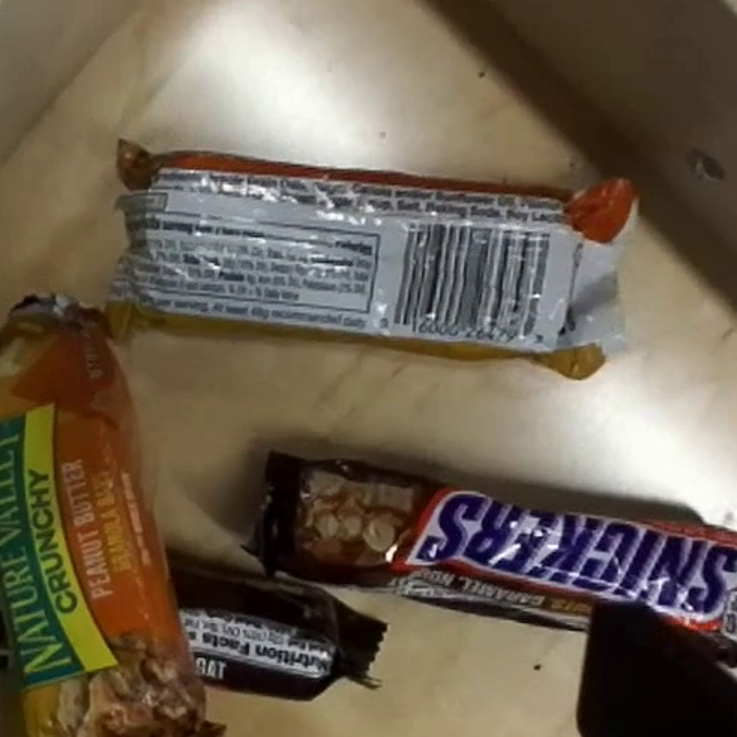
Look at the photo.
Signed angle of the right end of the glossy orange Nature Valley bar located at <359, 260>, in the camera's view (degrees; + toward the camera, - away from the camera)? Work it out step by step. Ends: right <636, 288>; left <108, 235>
Axis, left to right (right, down, forward): [0.98, 0.13, 0.12]
Result: -6
